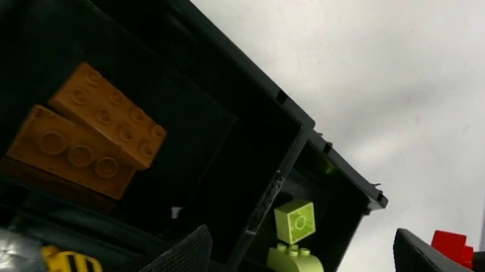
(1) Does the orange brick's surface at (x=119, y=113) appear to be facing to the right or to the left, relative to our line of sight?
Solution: Right
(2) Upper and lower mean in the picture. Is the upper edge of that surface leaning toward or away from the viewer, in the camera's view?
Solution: Away
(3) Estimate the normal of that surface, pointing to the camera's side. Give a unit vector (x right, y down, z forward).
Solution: (0.71, -0.15, -0.69)
